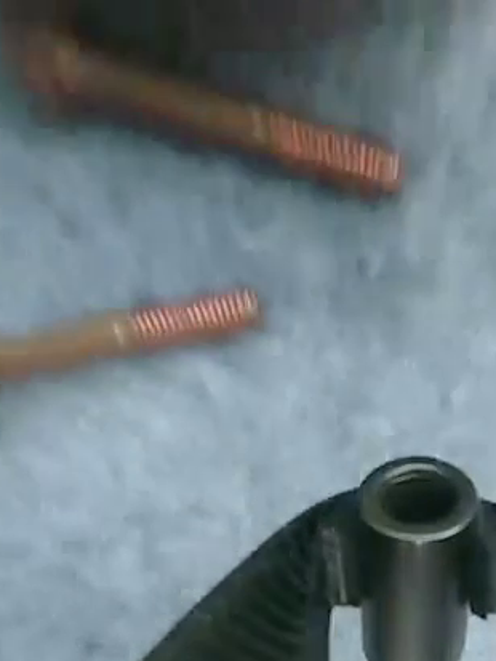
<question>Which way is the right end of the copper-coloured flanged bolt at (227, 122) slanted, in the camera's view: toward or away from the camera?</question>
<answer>Toward the camera</answer>
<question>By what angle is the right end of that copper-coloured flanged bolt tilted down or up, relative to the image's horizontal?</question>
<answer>Down by 18 deg</answer>
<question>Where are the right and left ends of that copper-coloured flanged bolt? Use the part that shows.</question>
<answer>(402, 178) and (19, 56)</answer>
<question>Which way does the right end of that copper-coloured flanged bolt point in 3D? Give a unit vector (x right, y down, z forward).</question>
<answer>[0.95, 0.27, -0.13]</answer>
